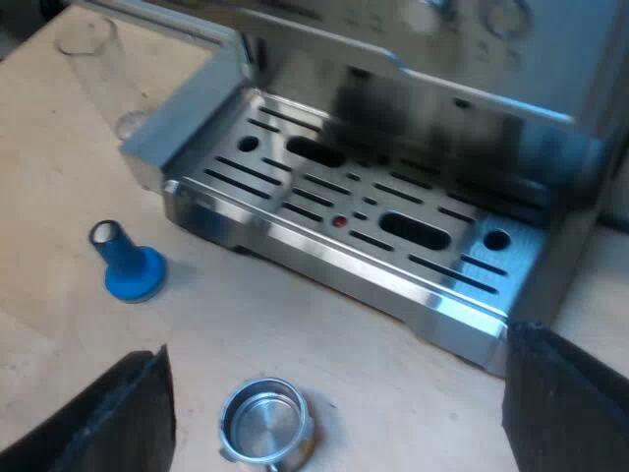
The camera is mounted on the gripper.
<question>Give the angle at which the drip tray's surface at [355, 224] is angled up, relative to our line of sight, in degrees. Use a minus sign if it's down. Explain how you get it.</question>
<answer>Normal (right, down, forward): [-0.11, -0.57, -0.81]
Result: 36</answer>
